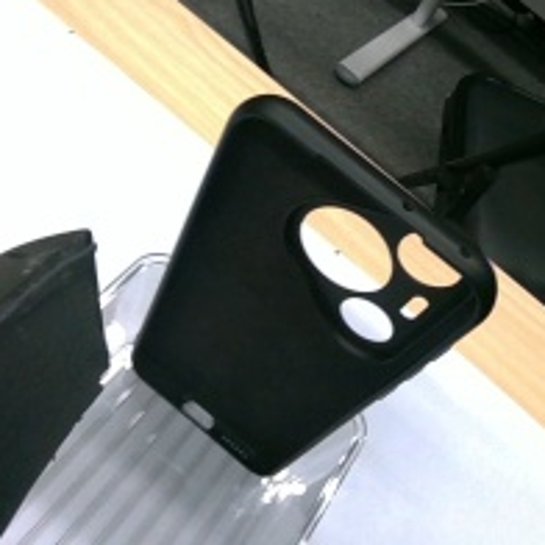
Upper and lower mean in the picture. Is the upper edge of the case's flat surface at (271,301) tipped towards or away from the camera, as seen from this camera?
Towards

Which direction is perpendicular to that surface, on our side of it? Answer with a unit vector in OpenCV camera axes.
(-0.47, 0.64, -0.61)

